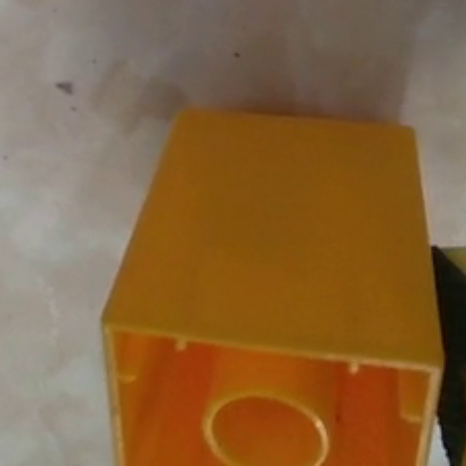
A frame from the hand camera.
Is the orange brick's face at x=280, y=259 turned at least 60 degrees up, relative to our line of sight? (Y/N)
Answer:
N
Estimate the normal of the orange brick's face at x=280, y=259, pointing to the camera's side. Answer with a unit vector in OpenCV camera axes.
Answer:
[0.01, -0.76, -0.65]
